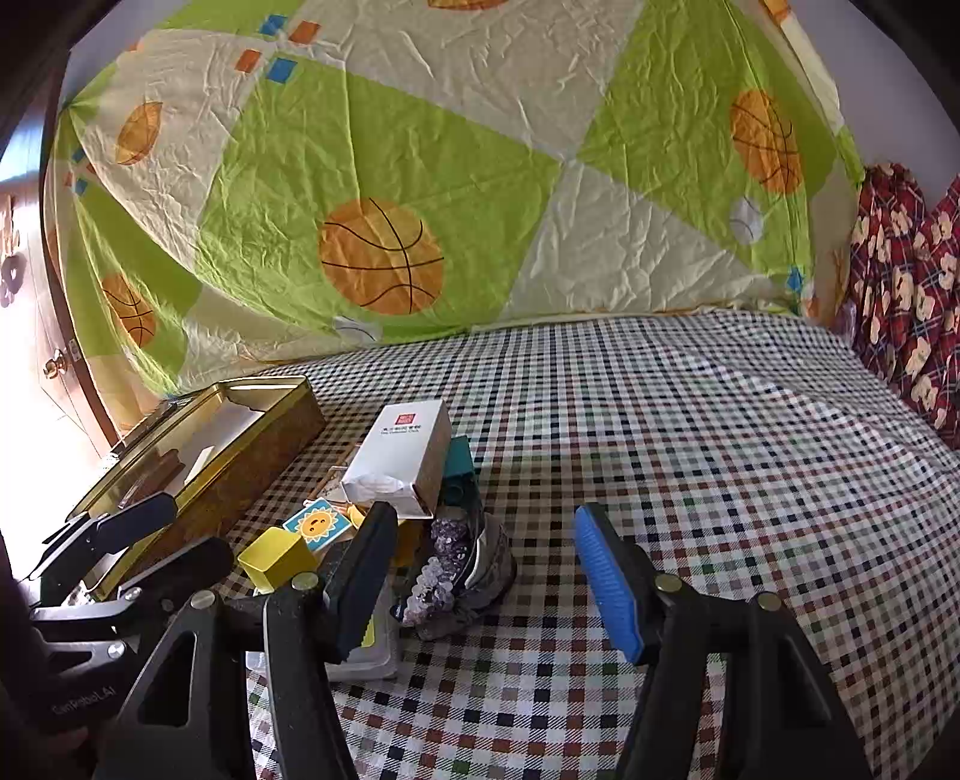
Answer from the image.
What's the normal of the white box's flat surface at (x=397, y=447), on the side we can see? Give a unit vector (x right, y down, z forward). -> x=-0.14, y=-0.87, z=-0.46
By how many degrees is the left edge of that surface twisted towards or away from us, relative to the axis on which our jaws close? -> Away by 8 degrees.
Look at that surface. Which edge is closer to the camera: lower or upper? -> Lower.
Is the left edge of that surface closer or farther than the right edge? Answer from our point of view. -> Farther.
